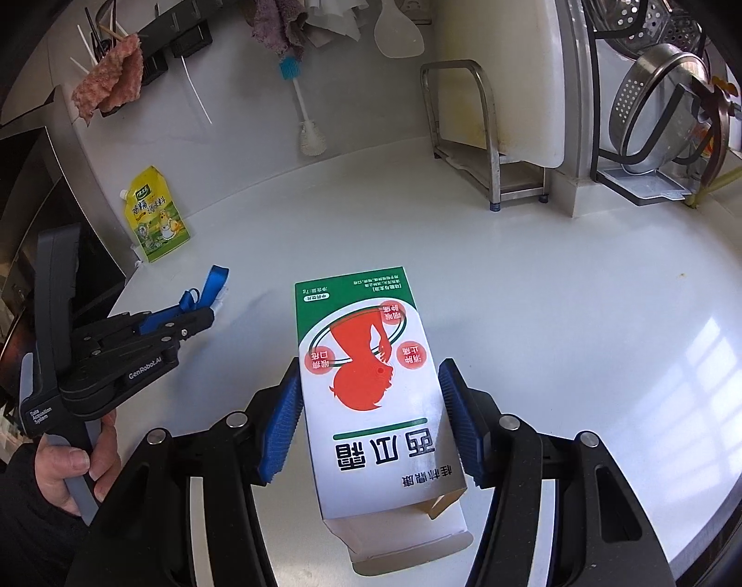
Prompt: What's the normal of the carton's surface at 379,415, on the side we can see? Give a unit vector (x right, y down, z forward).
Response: (-0.01, -0.62, -0.78)

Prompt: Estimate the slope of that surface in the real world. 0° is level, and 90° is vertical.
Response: 15 degrees

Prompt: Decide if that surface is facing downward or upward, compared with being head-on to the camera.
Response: Up

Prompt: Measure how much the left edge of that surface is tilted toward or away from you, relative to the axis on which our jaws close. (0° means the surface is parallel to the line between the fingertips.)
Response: 1 degree away

